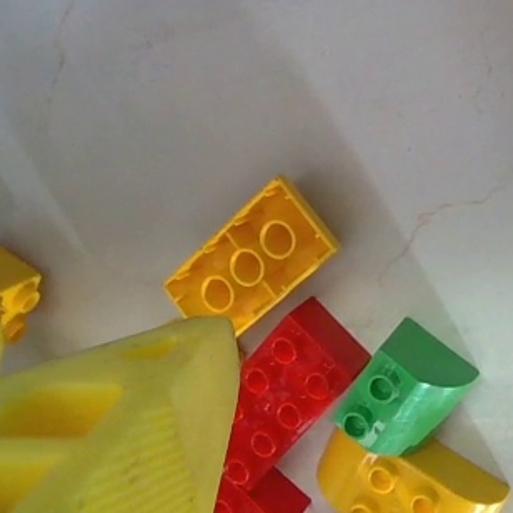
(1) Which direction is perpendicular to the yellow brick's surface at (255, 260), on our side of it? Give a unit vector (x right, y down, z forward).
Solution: x=-0.52, y=0.22, z=-0.83
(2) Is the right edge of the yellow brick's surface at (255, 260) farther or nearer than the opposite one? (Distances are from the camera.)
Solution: nearer
